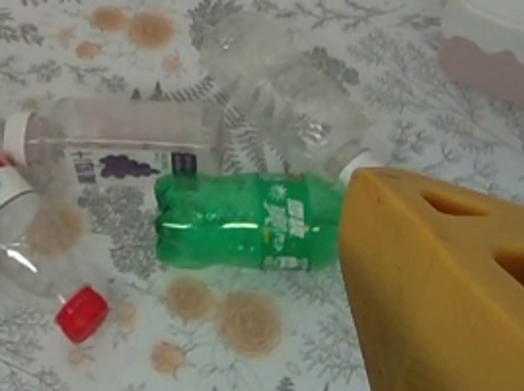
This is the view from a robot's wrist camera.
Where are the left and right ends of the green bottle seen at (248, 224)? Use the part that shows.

(155, 224) and (345, 224)

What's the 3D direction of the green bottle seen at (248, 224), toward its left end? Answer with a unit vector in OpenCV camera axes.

x=-1.00, y=0.04, z=0.05

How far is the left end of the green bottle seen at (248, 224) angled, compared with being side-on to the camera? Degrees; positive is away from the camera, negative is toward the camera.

4

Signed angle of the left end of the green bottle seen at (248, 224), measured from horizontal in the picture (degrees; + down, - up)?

0

